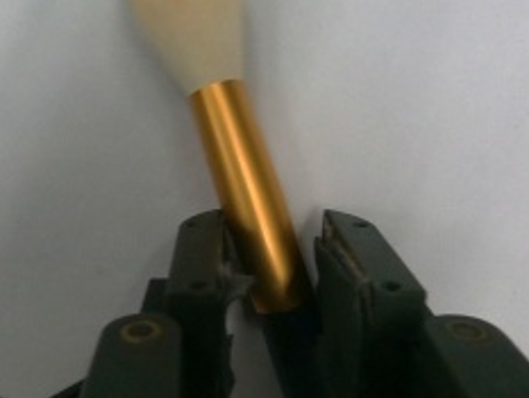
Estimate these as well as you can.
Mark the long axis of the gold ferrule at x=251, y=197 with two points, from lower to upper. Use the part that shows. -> x=288, y=309 and x=212, y=83
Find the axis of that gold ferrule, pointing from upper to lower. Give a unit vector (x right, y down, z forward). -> [0.32, 0.95, -0.01]
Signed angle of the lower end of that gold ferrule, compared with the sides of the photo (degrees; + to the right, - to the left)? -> 19
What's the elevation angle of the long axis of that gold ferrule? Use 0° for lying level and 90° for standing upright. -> 0°
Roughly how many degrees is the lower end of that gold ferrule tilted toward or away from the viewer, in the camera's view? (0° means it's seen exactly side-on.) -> toward the viewer by 1°
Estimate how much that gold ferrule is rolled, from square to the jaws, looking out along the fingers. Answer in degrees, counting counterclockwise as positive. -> 20
